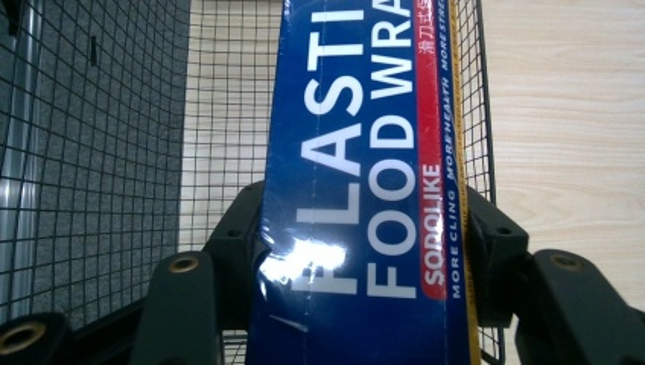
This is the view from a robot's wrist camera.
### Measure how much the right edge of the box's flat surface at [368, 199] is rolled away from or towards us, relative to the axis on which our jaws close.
Towards us by 7 degrees.

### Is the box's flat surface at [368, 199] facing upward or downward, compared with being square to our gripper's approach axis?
Upward.

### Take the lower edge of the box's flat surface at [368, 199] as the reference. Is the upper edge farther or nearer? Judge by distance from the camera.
Farther.

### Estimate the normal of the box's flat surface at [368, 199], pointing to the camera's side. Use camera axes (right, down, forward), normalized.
x=-0.12, y=-0.26, z=-0.96

